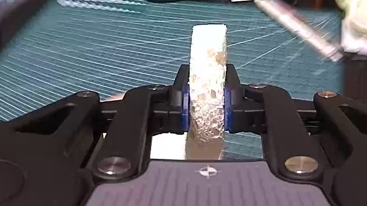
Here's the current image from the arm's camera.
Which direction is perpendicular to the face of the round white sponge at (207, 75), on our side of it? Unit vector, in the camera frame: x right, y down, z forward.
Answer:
x=-0.15, y=-0.21, z=-0.97
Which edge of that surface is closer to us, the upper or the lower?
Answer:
Lower.
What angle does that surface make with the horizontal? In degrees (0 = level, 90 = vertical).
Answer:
23°.
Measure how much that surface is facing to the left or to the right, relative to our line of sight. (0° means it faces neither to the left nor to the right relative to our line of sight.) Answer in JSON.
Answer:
{"direction": "left", "degrees": 5}
